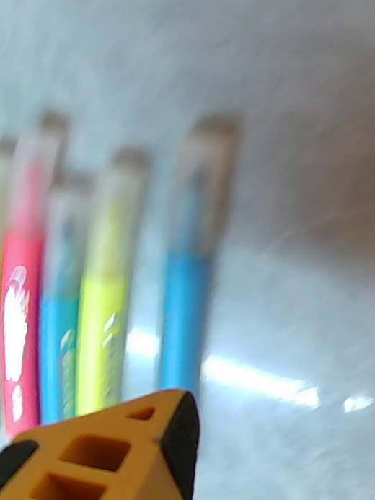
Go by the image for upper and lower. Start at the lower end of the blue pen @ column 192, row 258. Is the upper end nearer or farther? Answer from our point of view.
Nearer

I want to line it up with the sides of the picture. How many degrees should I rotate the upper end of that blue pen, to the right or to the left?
Turn it left by 8 degrees

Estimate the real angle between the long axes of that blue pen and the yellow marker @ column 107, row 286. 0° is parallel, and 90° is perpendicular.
2 degrees

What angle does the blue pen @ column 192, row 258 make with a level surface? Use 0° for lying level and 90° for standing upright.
7 degrees

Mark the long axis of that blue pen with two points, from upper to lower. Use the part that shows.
column 213, row 120 and column 177, row 393

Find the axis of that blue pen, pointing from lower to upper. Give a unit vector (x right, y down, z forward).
(0.14, -0.98, -0.14)

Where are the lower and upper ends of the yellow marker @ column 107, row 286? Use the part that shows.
column 100, row 418 and column 124, row 152

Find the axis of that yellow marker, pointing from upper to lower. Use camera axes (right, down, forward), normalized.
(-0.14, 0.99, 0.10)

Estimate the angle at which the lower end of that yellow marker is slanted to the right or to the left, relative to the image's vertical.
Left by 5 degrees

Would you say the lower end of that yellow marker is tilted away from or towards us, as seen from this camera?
Away

